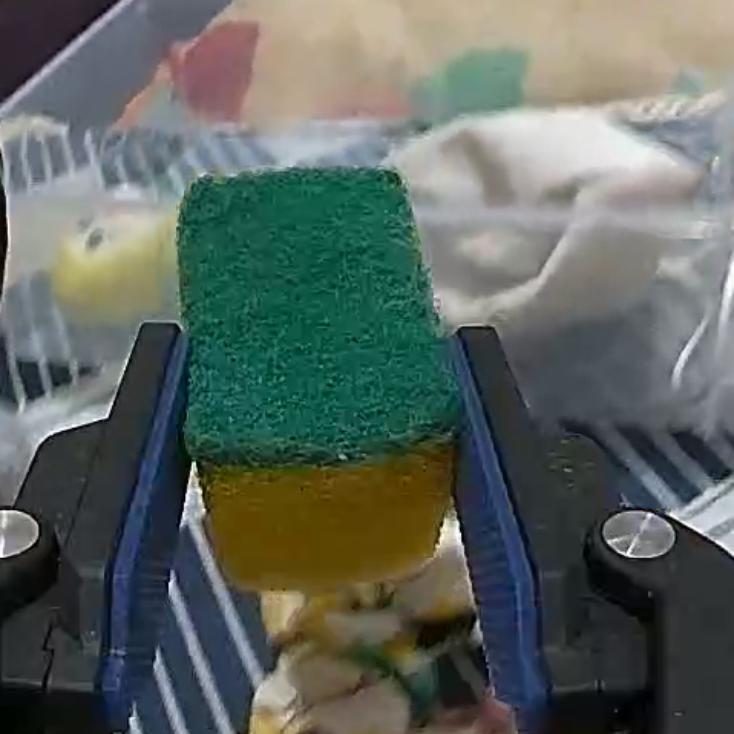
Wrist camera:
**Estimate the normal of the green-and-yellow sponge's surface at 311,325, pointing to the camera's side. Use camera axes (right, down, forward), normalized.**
(-0.01, -0.65, -0.76)

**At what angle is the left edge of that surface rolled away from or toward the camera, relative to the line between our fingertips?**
3° away.

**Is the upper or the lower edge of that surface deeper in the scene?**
Upper.

